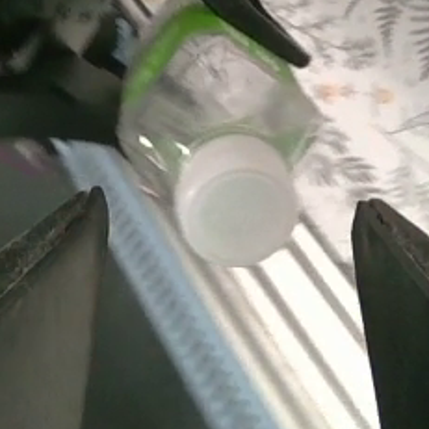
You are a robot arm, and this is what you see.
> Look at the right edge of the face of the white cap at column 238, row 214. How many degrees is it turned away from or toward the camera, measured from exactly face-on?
6 deg away
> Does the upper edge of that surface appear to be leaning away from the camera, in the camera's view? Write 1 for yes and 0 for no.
0
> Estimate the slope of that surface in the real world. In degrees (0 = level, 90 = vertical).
50 deg
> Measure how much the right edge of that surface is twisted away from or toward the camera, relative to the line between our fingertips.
6 deg away
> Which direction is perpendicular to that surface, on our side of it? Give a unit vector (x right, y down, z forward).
[0.07, 0.43, -0.90]
